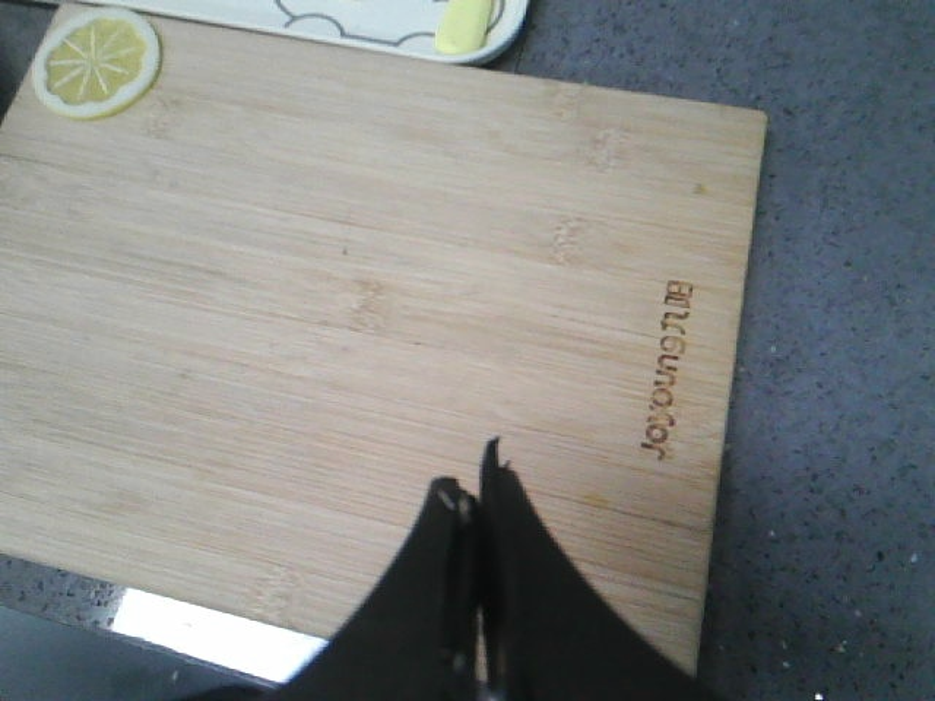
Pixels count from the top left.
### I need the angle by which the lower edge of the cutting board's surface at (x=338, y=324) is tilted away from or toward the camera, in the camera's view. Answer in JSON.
{"direction": "toward", "degrees": 20}

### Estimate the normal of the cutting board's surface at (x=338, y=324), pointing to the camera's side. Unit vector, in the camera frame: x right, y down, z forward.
(-0.05, -0.31, -0.95)

